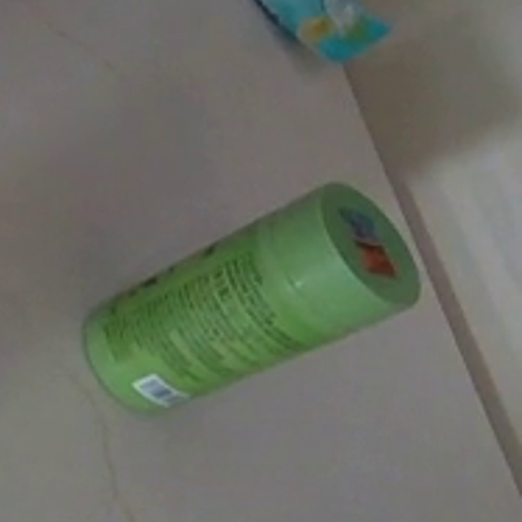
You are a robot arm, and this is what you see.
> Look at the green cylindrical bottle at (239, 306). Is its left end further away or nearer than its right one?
further away
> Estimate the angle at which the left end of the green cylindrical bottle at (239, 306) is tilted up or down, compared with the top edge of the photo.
25° down
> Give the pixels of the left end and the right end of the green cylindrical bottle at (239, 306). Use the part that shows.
(96, 374) and (398, 230)
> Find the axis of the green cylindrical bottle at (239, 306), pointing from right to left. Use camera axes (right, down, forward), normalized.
[-0.78, 0.45, 0.43]
